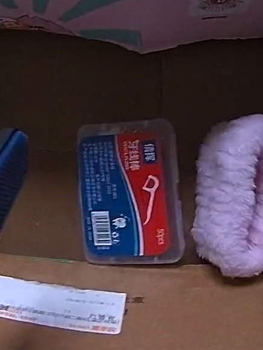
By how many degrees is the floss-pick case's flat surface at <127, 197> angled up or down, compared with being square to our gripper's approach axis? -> Up by 34°.
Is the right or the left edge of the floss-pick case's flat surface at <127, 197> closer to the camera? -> The right edge.
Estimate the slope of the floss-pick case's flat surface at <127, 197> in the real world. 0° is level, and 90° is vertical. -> 12°.
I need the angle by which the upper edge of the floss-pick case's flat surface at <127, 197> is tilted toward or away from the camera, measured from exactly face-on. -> Toward the camera by 6°.
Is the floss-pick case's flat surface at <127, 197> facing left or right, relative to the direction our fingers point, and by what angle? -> Left by 9°.
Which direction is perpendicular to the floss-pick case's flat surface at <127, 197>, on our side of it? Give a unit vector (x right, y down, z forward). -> [-0.19, 0.04, -0.98]
